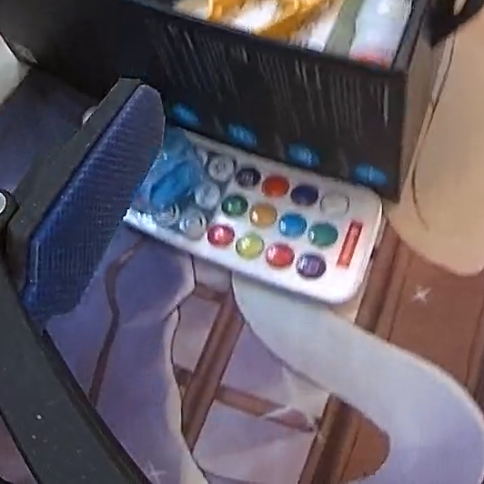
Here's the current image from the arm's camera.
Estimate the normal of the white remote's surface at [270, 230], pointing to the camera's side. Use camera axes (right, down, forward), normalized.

x=-0.21, y=-0.31, z=-0.93

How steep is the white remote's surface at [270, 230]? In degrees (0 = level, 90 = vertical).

1°

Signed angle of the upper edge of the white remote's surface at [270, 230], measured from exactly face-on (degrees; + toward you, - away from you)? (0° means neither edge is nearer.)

-20

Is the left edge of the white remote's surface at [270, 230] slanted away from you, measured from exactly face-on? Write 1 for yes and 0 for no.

1

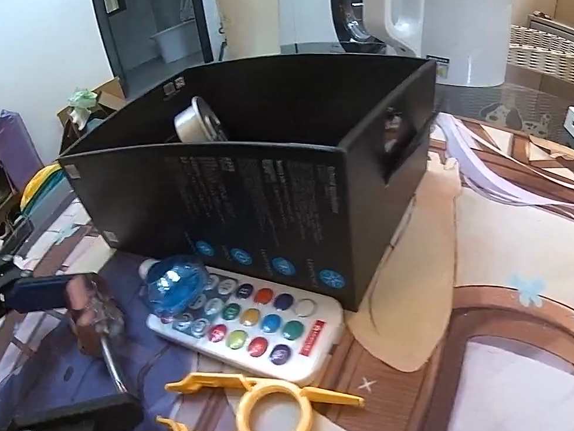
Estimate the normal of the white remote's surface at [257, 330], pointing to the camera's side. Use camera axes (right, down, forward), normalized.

x=-0.20, y=-0.77, z=-0.61

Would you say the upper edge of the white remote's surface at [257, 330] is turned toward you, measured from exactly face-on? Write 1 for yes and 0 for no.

0

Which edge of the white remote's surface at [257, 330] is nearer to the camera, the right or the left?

right

